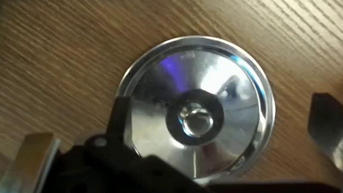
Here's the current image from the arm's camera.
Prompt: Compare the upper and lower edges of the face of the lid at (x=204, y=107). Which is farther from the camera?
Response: lower

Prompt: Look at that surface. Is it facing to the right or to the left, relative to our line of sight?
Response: right

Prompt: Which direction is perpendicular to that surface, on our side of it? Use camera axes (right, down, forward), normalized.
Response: (0.10, 0.25, -0.96)

